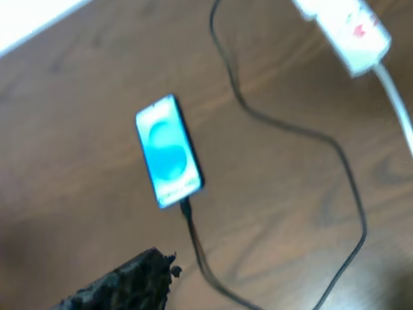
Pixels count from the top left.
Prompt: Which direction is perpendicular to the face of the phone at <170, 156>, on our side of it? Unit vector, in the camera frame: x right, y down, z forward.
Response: x=-0.50, y=-0.21, z=-0.84

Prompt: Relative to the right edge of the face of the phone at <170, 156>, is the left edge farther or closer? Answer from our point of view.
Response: farther

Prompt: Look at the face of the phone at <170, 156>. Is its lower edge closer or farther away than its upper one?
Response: closer

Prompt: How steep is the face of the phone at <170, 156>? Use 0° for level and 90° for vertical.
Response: 1°

